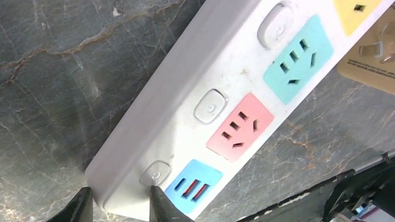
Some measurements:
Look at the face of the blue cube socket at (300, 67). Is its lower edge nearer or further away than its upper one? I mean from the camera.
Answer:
Further away.
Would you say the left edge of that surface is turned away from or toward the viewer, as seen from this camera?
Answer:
Toward the viewer.
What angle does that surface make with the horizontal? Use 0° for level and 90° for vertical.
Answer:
3°.
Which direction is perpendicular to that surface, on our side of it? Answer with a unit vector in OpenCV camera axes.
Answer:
x=0.54, y=0.49, z=-0.68
